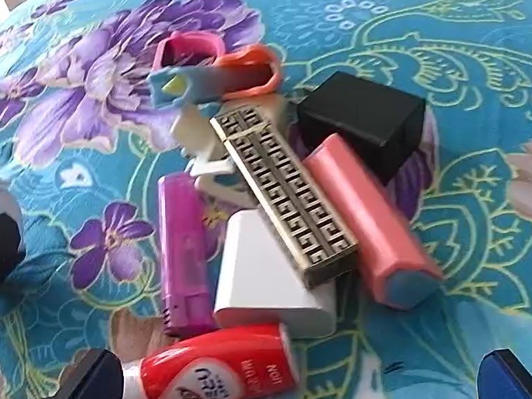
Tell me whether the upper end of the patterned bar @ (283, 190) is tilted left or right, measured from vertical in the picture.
left

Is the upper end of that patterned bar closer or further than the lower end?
further

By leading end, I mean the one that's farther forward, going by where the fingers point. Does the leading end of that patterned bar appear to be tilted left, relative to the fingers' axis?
yes

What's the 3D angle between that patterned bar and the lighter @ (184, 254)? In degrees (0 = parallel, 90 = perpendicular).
15°

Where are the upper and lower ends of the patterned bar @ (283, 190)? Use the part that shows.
(227, 102) and (340, 277)

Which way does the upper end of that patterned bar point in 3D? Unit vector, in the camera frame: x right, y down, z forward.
[-0.42, -0.71, 0.57]

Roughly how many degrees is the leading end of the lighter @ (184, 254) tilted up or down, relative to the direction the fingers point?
39° up

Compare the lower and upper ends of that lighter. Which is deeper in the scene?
upper

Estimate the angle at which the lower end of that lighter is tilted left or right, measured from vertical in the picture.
5° right

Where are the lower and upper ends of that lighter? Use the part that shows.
(192, 336) and (179, 172)

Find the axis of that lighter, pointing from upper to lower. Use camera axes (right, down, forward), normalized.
[0.17, 0.74, -0.65]

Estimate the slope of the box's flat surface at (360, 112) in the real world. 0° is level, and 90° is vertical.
5°

